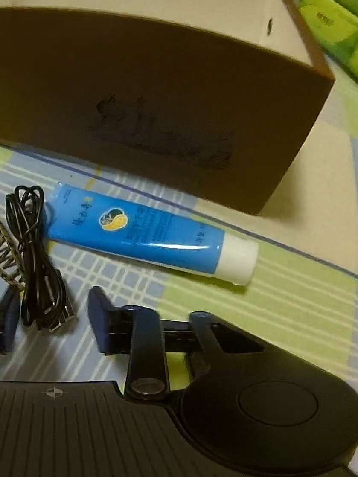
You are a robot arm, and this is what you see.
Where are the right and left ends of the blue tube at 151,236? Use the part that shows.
255,264 and 46,208

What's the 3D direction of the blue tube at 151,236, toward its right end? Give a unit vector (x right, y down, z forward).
(0.96, 0.25, -0.14)

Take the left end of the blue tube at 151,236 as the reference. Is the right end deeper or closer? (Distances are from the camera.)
Closer.

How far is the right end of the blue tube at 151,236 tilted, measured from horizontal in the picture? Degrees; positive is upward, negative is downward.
-15

